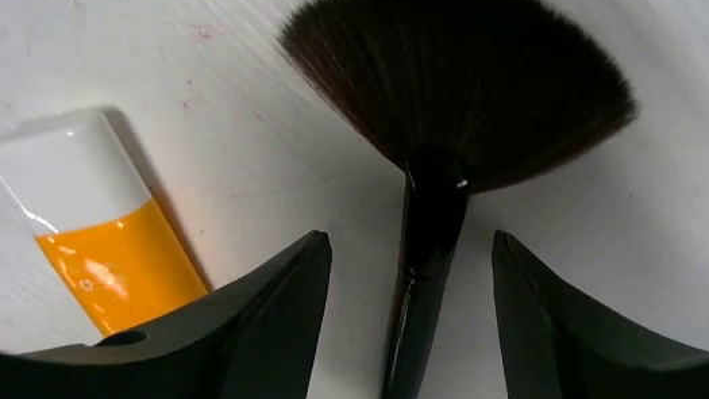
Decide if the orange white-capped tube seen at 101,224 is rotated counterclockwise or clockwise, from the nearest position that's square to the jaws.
counterclockwise
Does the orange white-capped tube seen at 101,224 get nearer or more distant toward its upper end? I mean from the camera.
nearer
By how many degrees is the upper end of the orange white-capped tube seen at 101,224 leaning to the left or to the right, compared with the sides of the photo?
to the left by 31 deg
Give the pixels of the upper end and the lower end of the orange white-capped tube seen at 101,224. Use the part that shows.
39,119 and 159,321
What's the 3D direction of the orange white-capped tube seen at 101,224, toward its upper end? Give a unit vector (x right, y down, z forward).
(-0.33, -0.87, -0.37)
